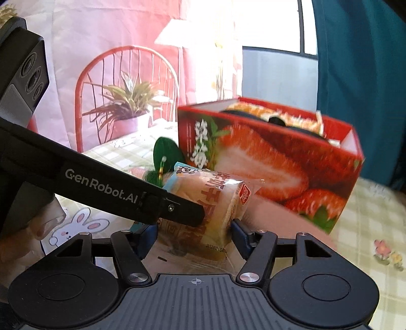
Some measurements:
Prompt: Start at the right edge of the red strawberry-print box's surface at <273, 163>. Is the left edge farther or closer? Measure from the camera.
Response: Farther

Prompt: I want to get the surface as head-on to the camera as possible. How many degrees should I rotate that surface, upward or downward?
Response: Turn it 21° up

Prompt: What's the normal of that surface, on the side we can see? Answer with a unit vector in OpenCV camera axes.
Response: [-0.65, 0.35, -0.67]

